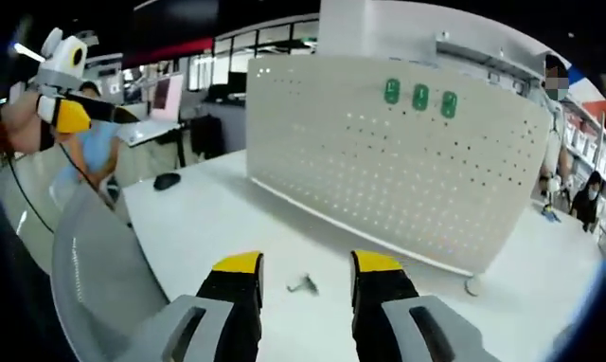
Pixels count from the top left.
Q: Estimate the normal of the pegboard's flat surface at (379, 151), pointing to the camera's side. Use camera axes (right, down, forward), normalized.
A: x=-0.60, y=0.33, z=-0.73
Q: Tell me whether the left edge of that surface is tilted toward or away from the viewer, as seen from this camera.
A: away
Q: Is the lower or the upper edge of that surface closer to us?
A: upper
